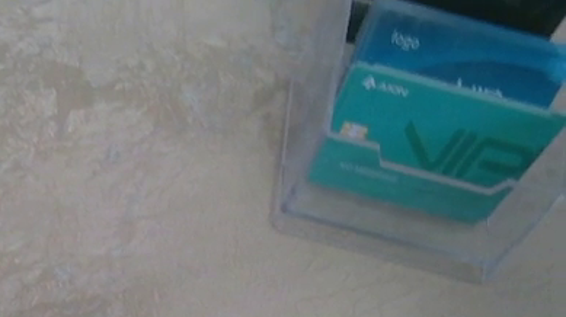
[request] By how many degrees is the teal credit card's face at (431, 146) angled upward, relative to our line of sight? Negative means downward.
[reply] -31
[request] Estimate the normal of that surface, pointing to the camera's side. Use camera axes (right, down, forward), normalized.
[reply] (0.06, 0.51, -0.86)
